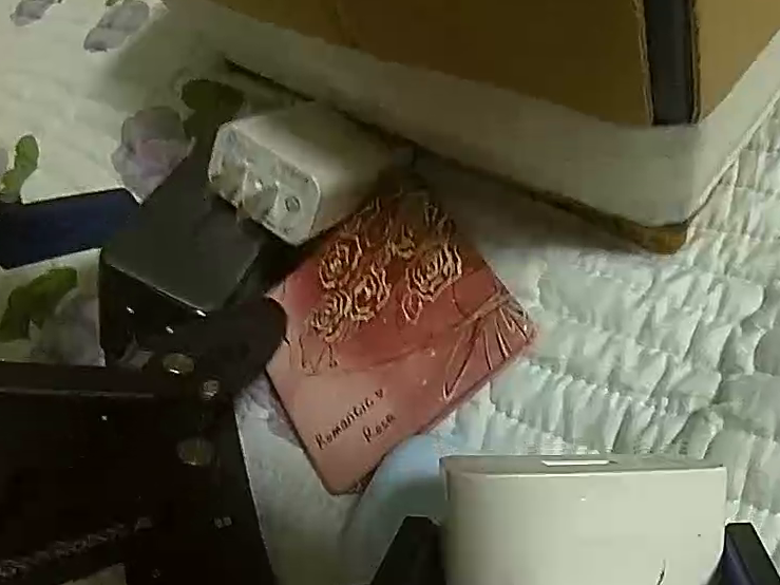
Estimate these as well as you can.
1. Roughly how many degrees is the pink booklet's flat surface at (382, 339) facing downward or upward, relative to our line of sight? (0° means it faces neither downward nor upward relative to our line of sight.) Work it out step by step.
Normal (right, down, forward): x=-0.44, y=-0.33, z=-0.83
Result: up by 17 degrees
